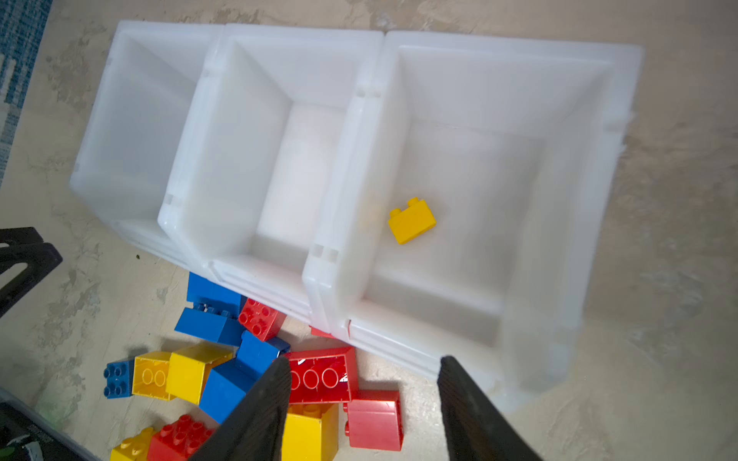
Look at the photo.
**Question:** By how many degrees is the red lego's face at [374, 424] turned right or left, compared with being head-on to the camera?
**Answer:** 17 deg left

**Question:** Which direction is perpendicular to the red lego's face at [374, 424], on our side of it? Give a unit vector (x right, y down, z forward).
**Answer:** (-0.27, -0.08, -0.96)

